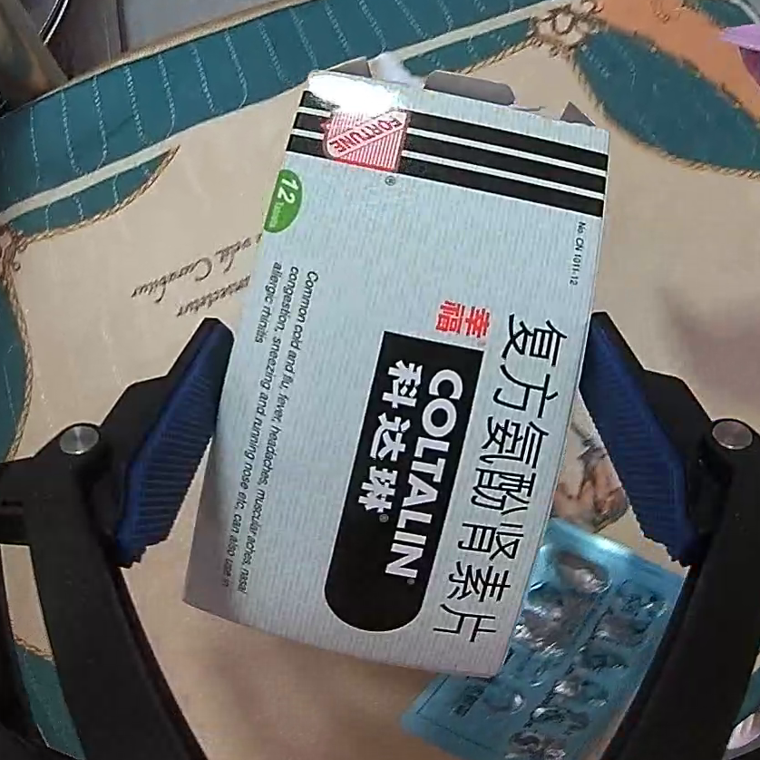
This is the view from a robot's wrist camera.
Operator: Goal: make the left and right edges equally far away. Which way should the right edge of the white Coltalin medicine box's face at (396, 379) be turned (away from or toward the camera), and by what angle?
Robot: Turn it away from the camera by 1 deg.
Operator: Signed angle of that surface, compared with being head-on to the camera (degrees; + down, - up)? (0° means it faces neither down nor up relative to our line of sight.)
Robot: 2
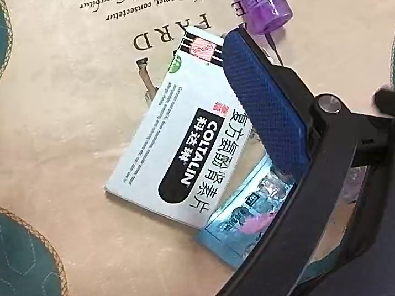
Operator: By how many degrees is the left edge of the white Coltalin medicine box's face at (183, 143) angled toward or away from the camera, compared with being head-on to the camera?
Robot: Toward by 10 deg.
